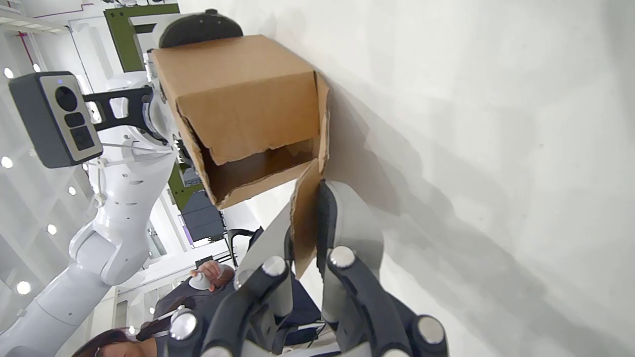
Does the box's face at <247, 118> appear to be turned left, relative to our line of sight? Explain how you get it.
Normal (right, down, forward): [0.47, 0.40, -0.78]
Result: no

